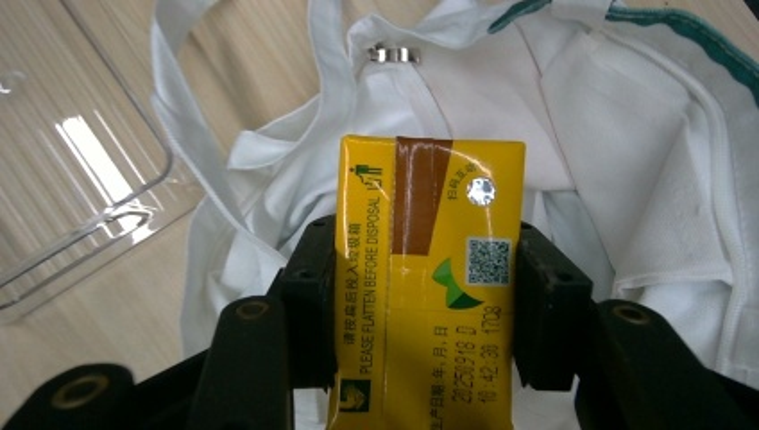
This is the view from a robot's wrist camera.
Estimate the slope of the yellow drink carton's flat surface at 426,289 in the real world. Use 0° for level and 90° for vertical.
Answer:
5 degrees.
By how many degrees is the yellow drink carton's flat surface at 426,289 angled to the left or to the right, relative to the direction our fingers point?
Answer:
0 degrees.
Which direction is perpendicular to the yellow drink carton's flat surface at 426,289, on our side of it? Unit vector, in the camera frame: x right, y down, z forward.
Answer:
(0.01, -0.05, -1.00)
